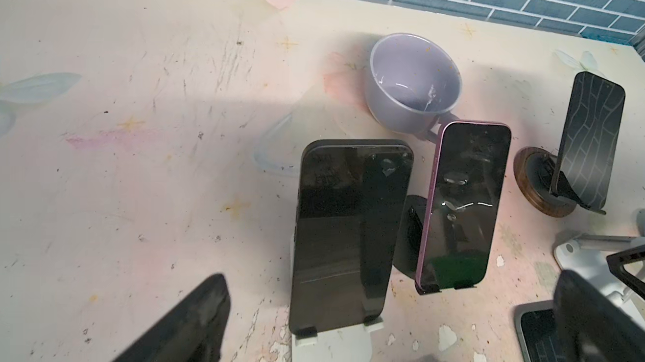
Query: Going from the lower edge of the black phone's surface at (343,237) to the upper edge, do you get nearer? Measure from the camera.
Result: Yes.
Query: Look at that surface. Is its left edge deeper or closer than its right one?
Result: Closer.
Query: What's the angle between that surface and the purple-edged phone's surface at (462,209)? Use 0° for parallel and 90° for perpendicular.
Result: 10°.
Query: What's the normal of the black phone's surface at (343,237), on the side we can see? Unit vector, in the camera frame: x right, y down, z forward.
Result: x=0.14, y=0.56, z=-0.82
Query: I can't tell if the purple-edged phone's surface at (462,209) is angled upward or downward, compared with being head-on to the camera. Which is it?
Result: Down.
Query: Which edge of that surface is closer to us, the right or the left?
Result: Left.
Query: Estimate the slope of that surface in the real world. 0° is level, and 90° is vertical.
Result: 48°.
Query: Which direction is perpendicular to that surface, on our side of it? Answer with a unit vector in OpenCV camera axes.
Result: x=0.14, y=0.40, z=-0.90
